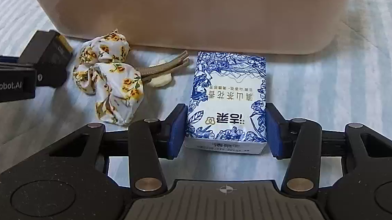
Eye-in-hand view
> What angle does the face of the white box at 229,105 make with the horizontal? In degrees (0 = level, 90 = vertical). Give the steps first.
Normal (right, down, forward): [-0.10, -0.44, -0.89]
Up: [-0.15, -0.42, -0.89]
Result: 3°.
